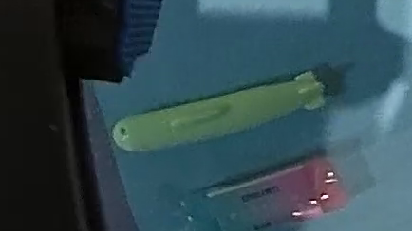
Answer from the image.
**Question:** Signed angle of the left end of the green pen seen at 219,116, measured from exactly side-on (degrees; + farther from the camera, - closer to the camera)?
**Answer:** 4

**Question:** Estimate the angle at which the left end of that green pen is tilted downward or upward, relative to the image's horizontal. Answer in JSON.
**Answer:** {"direction": "down", "degrees": 14}

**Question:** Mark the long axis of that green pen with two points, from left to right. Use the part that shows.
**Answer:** 112,138 and 324,85

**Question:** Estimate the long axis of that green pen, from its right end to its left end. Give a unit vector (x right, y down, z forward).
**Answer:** [-0.96, 0.28, 0.08]

